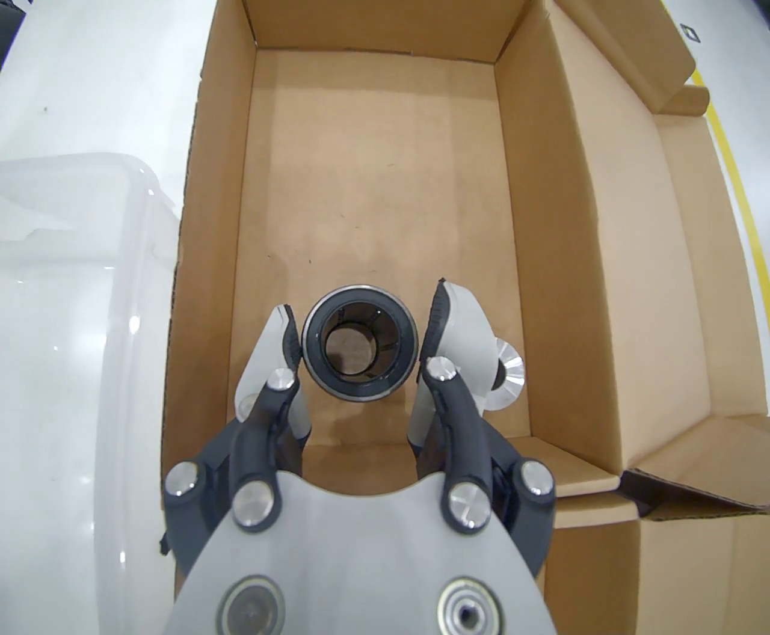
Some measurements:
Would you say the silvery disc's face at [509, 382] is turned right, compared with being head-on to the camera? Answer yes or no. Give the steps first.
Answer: Normal (right, down, forward): (0.11, -0.11, -0.99)
Result: Yes.
